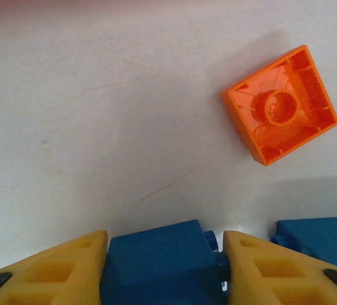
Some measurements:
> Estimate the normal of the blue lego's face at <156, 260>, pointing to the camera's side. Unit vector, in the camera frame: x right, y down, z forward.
(-0.15, -0.96, -0.22)
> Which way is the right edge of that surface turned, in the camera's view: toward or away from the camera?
toward
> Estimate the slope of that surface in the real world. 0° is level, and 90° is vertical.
88°
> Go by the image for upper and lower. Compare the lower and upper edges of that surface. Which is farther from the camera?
upper
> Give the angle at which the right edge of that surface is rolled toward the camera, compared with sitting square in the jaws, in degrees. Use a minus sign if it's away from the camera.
8
